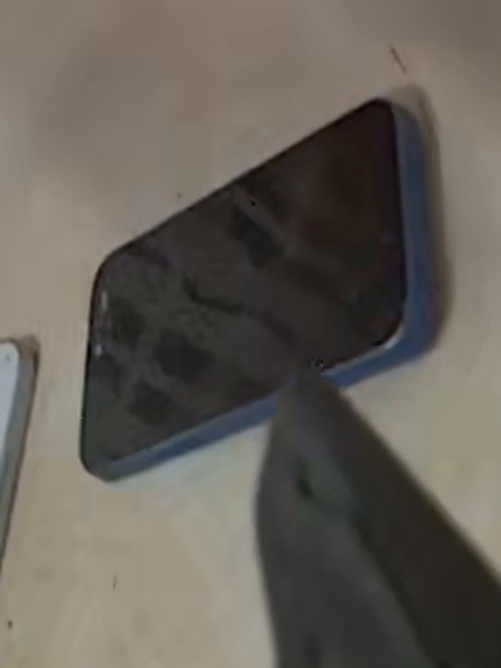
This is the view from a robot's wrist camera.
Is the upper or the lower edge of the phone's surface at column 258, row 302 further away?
The upper edge.
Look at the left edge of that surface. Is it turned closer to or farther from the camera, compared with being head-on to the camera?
Farther from the camera.
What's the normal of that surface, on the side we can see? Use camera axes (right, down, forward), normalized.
(-0.76, -0.33, -0.57)
